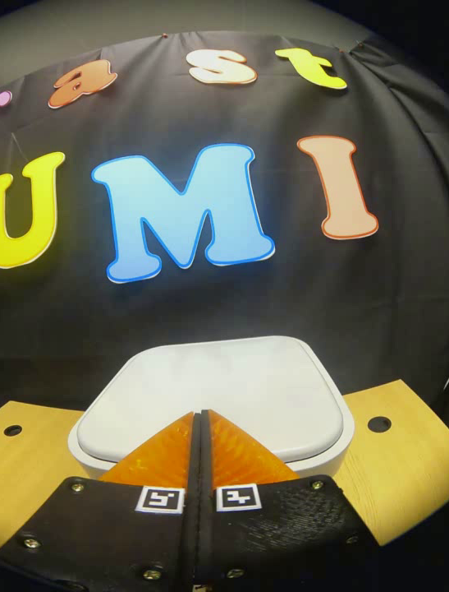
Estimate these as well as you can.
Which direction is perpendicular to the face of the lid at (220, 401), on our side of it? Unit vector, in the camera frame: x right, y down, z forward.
x=-0.06, y=-0.97, z=-0.25
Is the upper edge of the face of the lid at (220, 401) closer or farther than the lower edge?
Farther.
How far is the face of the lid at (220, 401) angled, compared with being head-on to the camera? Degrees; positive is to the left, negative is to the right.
5
